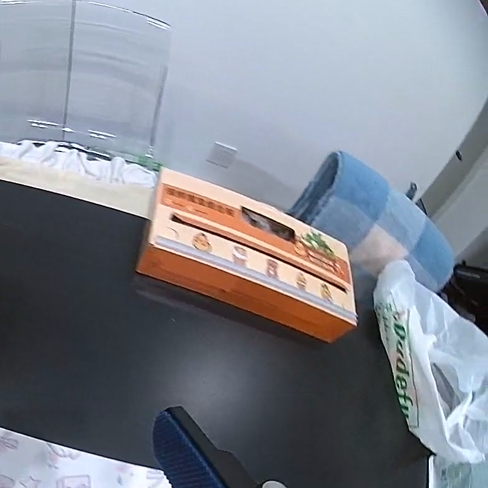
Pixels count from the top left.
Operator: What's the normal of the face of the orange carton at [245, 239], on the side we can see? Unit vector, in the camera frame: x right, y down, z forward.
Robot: (0.47, -0.55, -0.69)
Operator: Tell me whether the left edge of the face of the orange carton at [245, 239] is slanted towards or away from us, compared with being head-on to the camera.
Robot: Towards.
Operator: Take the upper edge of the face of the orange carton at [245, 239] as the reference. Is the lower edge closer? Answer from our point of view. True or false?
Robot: True.
